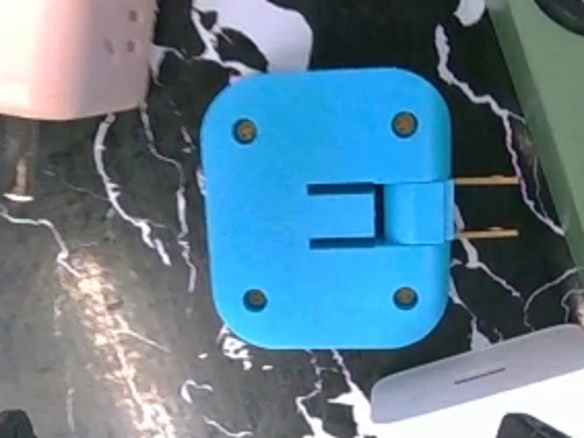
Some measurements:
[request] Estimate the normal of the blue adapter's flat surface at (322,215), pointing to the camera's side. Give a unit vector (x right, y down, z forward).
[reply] x=-0.11, y=0.18, z=-0.98
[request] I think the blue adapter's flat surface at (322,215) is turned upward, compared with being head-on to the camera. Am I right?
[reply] Nope.
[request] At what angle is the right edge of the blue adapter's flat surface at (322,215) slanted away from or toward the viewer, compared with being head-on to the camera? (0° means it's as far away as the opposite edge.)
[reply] Toward by 4°.
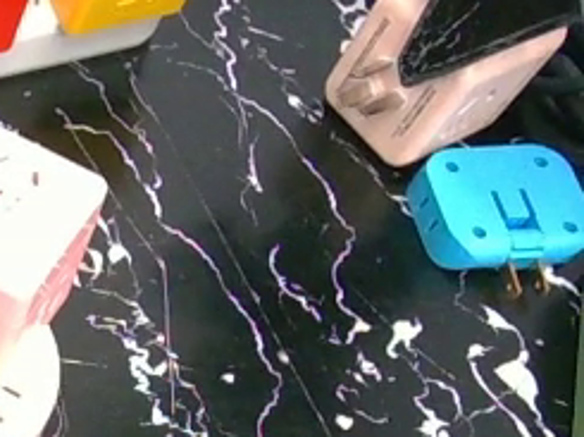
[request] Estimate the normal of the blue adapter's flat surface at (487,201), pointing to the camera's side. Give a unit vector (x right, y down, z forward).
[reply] x=0.38, y=-0.62, z=-0.69
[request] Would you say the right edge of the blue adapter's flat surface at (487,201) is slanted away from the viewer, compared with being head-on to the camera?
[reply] Yep.
